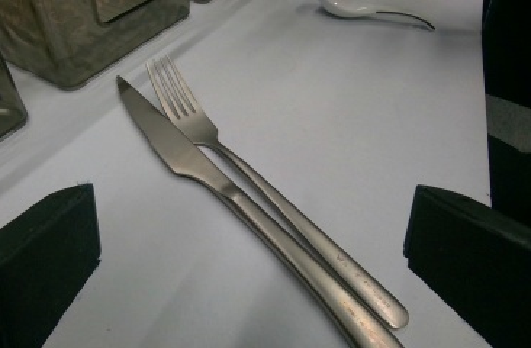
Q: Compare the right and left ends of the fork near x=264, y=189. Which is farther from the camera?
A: the left end
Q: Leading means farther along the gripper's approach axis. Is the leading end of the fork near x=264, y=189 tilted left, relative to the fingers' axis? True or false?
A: true
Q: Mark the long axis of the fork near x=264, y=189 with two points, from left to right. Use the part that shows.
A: x=140, y=71 and x=405, y=324
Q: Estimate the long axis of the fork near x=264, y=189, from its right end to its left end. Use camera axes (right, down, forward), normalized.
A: [-0.69, -0.64, 0.35]
